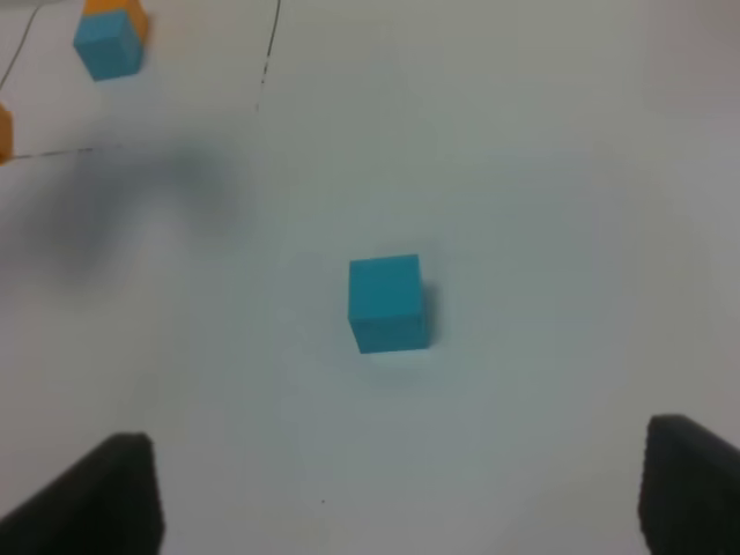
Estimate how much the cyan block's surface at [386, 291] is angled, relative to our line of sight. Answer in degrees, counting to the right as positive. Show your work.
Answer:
Normal (right, down, forward): [-0.11, -0.58, -0.81]
Result: -6
